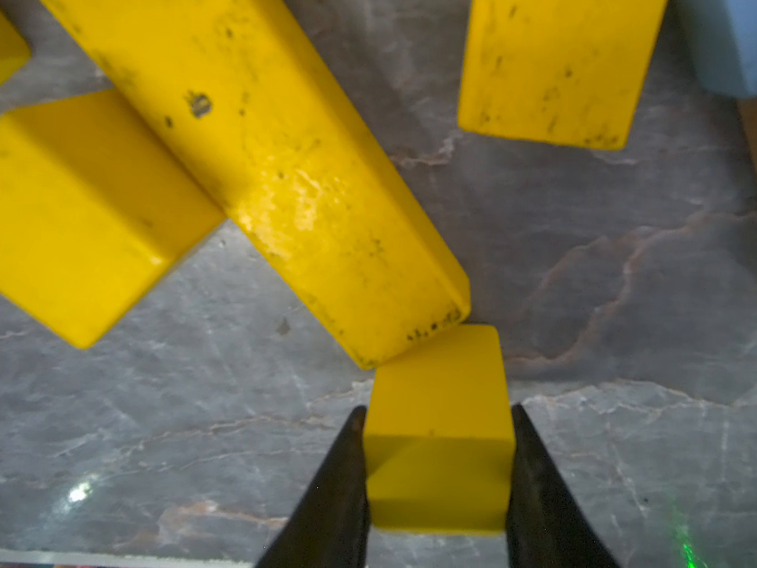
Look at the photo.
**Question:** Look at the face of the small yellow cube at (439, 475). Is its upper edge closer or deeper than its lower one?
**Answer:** Closer

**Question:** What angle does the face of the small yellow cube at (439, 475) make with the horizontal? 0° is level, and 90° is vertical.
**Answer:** 5°

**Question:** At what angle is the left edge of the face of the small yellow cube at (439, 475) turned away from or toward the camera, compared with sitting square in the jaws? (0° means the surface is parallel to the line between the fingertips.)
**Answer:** Away from the camera by 1°

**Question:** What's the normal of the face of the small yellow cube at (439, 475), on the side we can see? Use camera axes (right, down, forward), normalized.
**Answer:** (-0.15, 0.47, -0.87)

